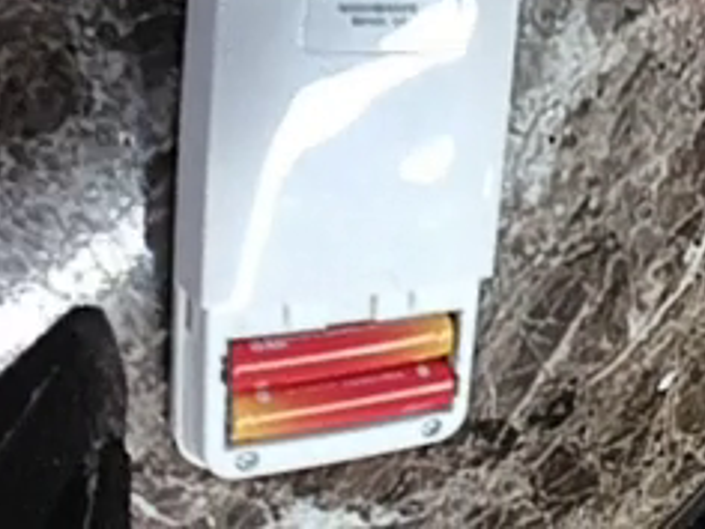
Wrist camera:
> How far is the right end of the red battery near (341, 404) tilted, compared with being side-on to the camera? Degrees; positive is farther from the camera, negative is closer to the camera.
23
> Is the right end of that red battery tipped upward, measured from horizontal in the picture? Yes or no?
yes
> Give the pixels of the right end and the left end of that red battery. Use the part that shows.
(456, 382) and (225, 422)
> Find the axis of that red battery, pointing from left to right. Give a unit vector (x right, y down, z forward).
(0.90, -0.11, 0.42)
